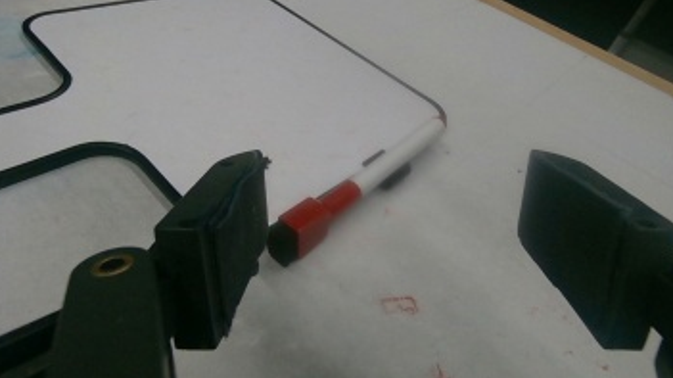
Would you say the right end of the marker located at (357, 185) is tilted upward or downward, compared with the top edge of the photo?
up
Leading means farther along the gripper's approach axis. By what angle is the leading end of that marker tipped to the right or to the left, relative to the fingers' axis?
39 deg right
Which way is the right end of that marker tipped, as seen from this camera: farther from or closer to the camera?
farther
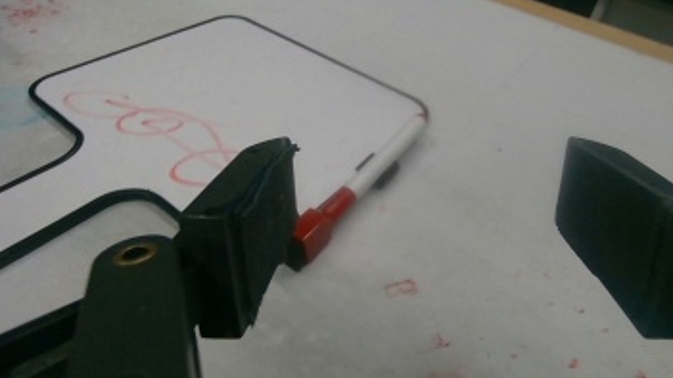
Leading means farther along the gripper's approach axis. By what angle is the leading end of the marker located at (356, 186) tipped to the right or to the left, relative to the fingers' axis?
32 deg right
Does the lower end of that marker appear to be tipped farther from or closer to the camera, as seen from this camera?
closer
